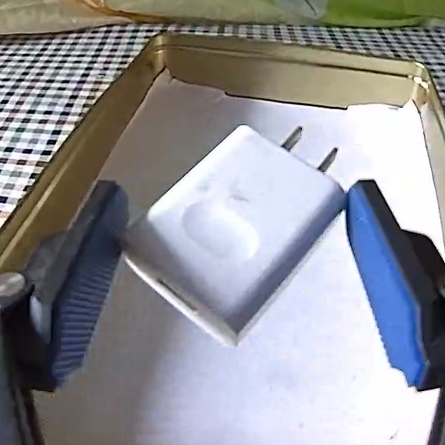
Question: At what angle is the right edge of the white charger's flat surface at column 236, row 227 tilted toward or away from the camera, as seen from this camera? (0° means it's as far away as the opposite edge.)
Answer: 3 degrees away

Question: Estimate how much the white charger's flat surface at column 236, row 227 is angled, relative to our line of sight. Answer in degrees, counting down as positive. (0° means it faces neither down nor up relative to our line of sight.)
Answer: -24

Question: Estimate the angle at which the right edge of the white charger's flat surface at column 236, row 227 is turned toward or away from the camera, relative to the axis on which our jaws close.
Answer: 1 degree away

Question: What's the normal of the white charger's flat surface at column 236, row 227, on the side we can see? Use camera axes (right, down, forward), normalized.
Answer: x=0.02, y=-0.42, z=-0.91

